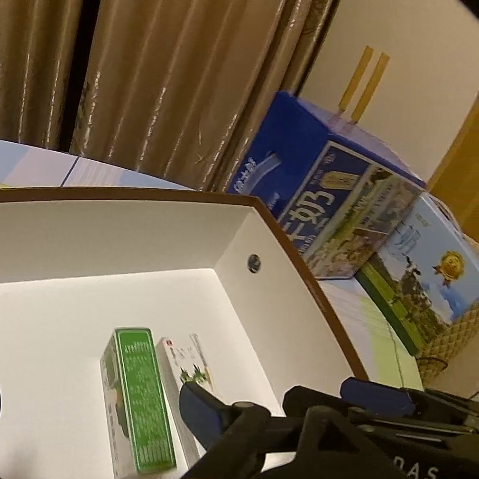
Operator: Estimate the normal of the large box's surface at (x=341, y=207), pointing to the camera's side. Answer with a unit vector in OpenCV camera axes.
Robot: [0.42, 0.72, -0.55]
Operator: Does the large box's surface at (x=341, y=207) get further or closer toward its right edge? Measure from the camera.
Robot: Further.
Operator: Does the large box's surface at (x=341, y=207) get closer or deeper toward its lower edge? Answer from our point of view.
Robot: Deeper.
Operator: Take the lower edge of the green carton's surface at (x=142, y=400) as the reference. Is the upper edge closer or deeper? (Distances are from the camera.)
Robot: Deeper.
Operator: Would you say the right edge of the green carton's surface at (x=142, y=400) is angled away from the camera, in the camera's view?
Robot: Yes.
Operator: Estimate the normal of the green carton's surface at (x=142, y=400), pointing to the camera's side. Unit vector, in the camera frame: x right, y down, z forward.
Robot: [0.45, -0.69, -0.56]
